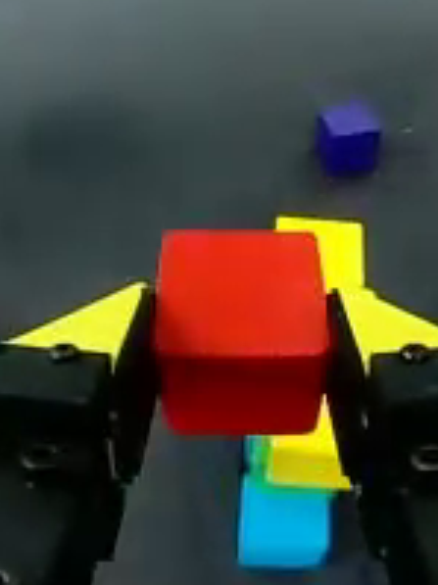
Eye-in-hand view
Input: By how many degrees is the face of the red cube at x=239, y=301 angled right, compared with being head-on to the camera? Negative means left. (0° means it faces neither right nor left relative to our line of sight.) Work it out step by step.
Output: Normal (right, down, forward): [0.01, -0.69, -0.73]
Result: 2
